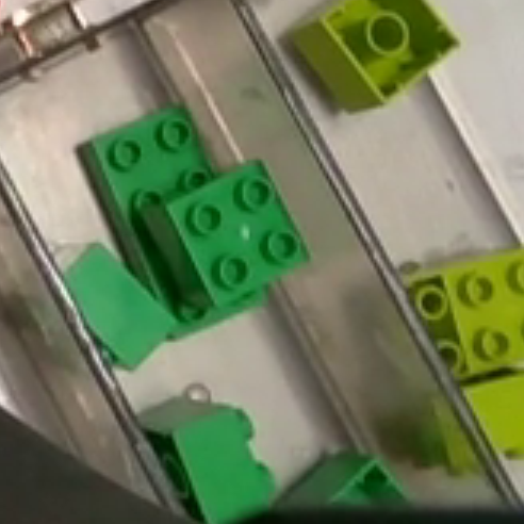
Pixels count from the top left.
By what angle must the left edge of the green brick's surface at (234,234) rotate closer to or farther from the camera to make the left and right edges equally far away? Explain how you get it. Normal (right, down, forward): (0.47, -0.06, -0.88)
Result: Turn it 27 degrees farther from the camera.
